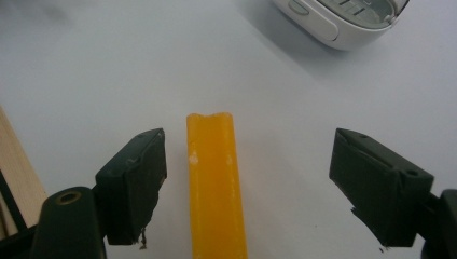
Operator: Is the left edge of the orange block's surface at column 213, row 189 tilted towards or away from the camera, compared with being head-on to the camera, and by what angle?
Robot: 0°
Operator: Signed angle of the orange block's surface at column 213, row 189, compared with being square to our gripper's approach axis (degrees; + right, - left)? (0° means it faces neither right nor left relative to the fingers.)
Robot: 3
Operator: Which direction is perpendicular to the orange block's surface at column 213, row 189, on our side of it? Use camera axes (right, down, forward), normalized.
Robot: [0.06, -0.31, -0.95]
